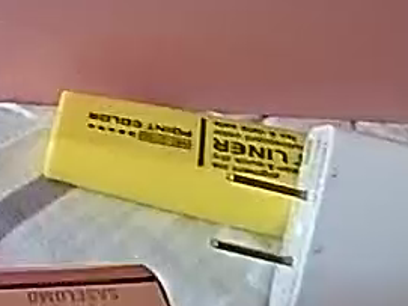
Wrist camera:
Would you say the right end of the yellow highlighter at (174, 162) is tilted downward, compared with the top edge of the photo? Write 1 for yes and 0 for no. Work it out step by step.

Ends: right (300, 190); left (49, 135)
Result: 1

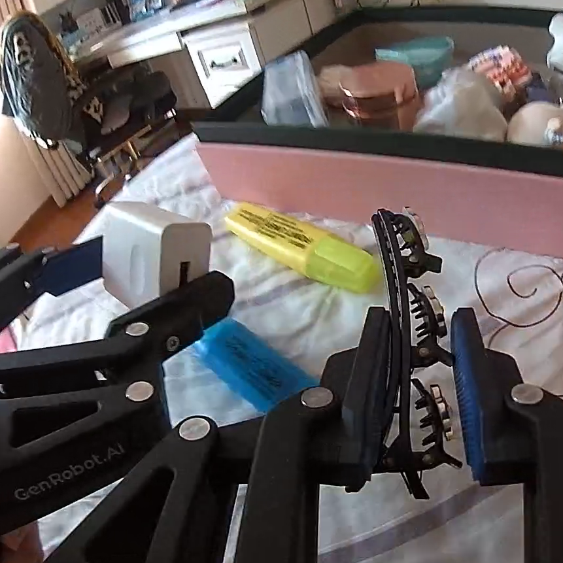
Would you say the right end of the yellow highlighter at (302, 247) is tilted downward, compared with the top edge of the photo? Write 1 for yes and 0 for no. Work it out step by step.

Ends: right (378, 281); left (228, 211)
Result: 1

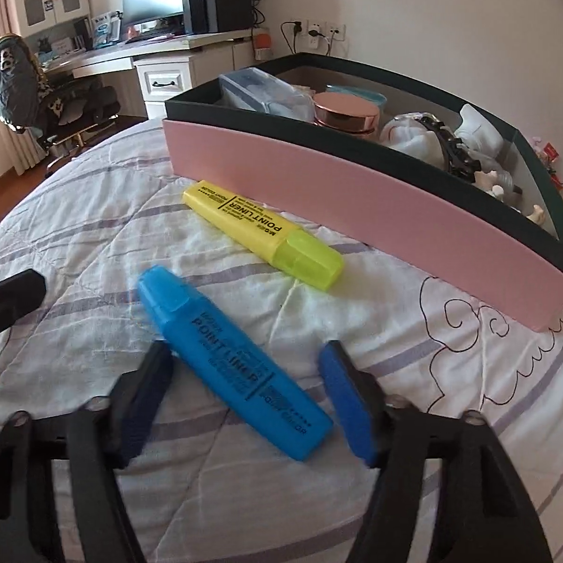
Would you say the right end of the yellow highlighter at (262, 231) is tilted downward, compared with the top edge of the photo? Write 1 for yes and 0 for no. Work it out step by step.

Ends: right (336, 279); left (187, 186)
Result: 1

